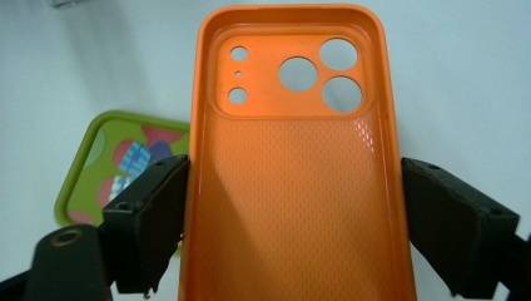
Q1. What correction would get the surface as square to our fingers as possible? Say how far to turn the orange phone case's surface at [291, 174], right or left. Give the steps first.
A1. Normal (right, down, forward): [-0.03, -0.26, -0.96]
Fingers: [0.00, -0.31, 0.95]
Result: Turn it 3 degrees right.

